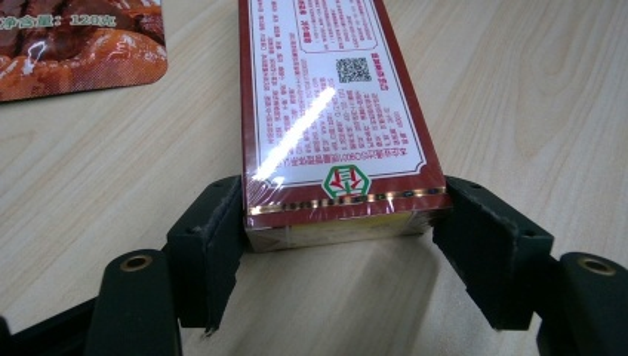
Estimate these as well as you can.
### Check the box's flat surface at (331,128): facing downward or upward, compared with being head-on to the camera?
Up.

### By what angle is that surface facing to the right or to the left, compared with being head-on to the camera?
Right by 5 degrees.

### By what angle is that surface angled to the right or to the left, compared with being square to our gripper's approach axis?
Right by 2 degrees.

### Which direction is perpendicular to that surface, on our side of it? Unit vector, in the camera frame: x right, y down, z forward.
(0.03, -0.43, -0.90)

